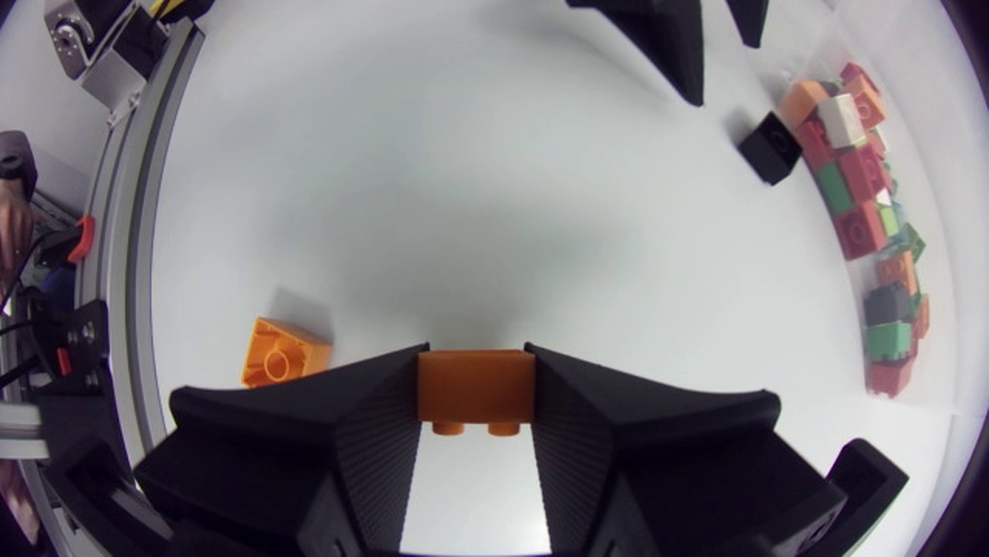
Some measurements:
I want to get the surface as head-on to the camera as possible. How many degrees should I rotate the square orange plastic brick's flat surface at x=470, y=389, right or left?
Turn it 5° right
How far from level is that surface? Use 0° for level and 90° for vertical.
5°
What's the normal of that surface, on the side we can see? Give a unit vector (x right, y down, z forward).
[-0.01, -0.10, -1.00]
